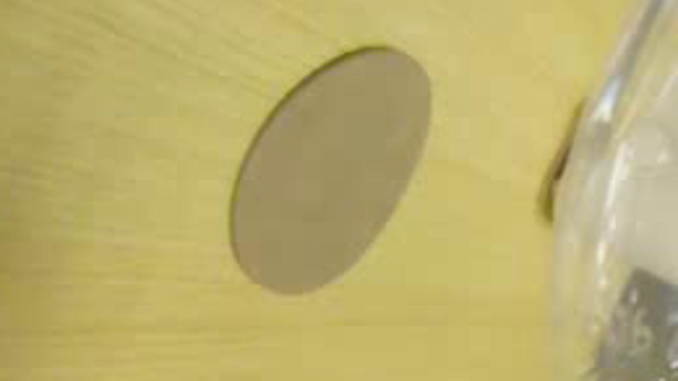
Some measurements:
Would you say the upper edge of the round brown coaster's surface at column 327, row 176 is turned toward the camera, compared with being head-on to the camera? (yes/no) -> Yes.
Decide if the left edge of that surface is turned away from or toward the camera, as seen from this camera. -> Toward.
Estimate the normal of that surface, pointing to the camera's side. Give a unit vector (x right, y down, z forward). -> x=0.67, y=0.35, z=-0.66
